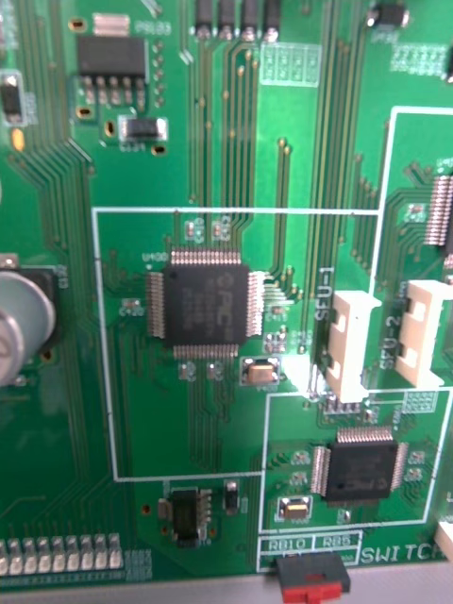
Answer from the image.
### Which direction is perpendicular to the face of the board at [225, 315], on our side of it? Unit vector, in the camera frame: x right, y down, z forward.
x=0.09, y=0.28, z=-0.96

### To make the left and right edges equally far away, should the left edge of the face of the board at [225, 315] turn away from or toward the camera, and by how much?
Turn it 5° away from the camera.

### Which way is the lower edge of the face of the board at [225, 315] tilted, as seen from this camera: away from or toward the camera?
Away.

